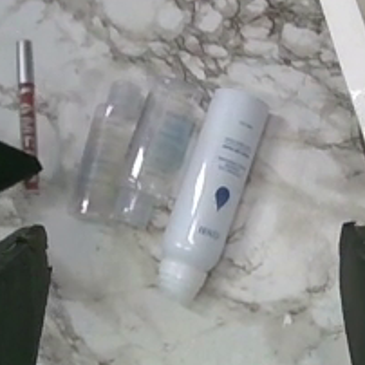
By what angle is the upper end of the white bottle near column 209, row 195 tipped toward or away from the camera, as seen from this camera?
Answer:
Away by 6 deg.
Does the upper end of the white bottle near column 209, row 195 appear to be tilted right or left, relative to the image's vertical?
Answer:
Right.
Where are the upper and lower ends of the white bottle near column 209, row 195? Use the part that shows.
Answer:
column 245, row 93 and column 172, row 299
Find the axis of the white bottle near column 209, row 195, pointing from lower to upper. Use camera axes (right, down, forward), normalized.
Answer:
x=0.34, y=-0.94, z=0.11
